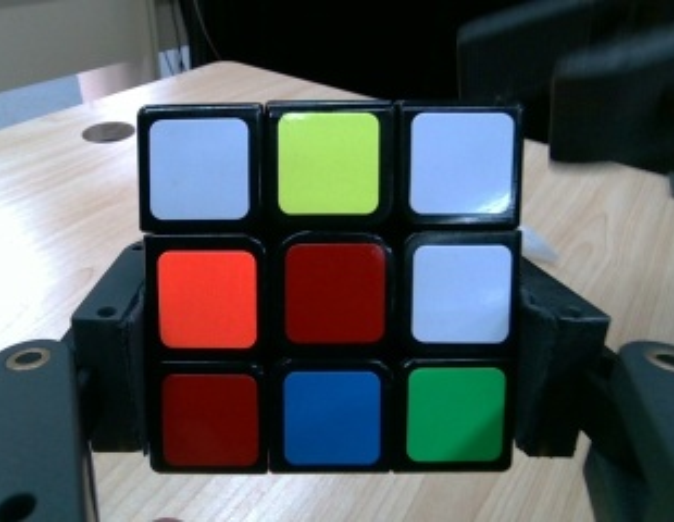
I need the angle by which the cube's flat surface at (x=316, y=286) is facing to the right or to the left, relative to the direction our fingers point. 2° left
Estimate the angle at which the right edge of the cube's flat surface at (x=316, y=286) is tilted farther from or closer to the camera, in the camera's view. 4° farther
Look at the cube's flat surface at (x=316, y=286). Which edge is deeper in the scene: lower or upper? lower
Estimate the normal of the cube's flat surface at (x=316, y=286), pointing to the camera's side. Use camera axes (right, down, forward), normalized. x=0.12, y=0.09, z=-0.99
